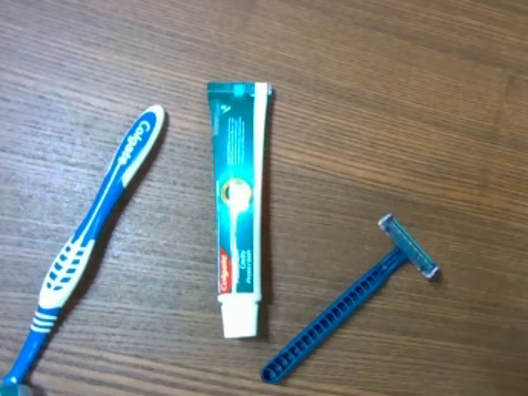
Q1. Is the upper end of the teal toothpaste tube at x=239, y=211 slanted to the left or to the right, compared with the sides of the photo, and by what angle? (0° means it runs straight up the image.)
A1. right by 1°

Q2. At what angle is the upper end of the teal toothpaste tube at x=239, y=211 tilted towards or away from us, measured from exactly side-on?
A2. away by 18°

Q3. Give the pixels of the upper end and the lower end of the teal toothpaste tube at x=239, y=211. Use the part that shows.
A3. x=241, y=80 and x=237, y=337

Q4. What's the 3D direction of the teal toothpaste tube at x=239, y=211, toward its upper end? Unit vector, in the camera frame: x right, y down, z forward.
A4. [0.02, -0.95, 0.32]

